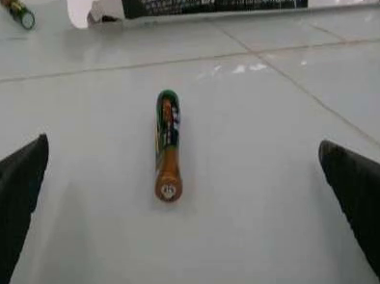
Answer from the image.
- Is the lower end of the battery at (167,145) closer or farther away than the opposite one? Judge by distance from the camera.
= closer
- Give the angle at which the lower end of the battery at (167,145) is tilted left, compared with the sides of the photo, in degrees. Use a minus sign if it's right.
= 0
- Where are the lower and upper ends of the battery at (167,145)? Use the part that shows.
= (167,201) and (167,89)
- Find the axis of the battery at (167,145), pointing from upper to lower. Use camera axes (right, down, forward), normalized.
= (0.06, 0.71, -0.70)
